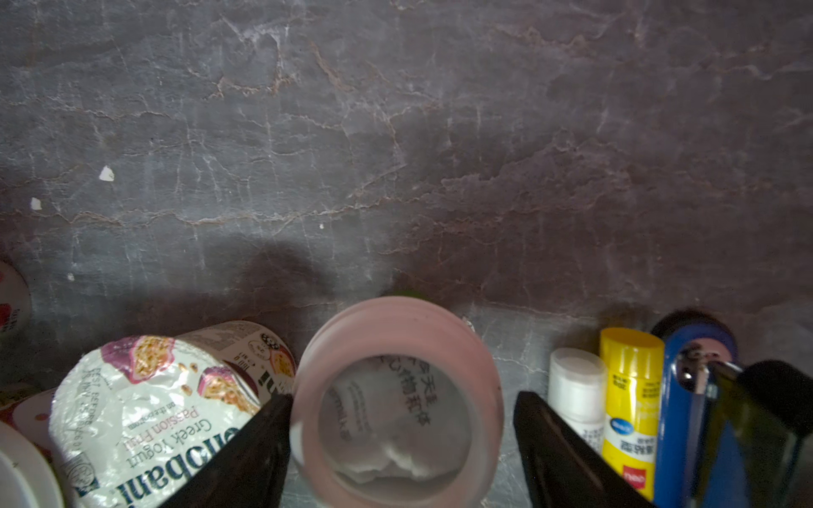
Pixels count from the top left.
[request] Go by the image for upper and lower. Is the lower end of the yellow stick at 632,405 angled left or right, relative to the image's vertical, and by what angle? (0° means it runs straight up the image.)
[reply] Left by 1°
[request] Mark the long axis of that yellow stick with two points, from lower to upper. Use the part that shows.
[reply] 631,493 and 633,329
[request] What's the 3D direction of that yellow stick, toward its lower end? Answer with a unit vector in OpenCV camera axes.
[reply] [0.02, 1.00, 0.06]
